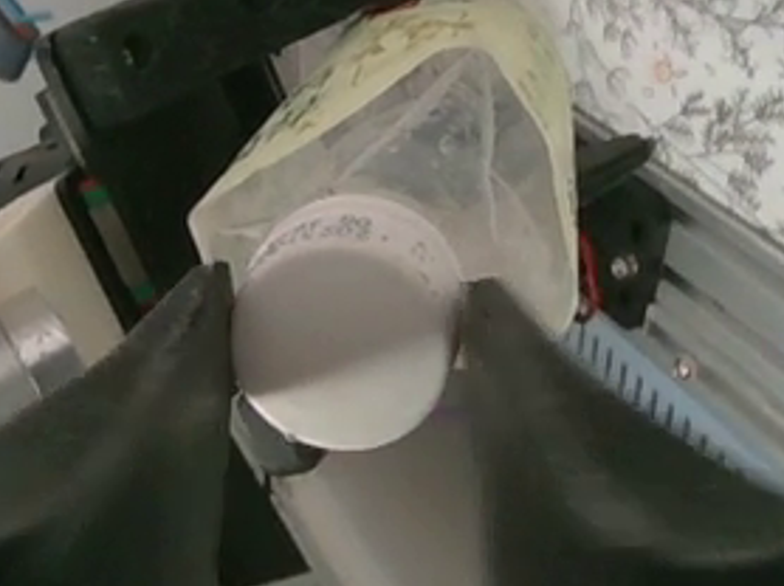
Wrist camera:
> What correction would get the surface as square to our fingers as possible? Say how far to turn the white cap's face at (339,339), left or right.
Turn it 5° right
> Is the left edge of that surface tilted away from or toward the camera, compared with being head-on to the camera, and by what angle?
6° away
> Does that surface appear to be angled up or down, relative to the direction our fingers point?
Up
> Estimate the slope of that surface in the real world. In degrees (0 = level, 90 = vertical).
59°
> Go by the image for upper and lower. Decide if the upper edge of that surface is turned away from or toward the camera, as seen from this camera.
Toward
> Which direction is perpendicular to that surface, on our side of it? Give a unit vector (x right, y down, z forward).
x=-0.05, y=0.36, z=-0.93
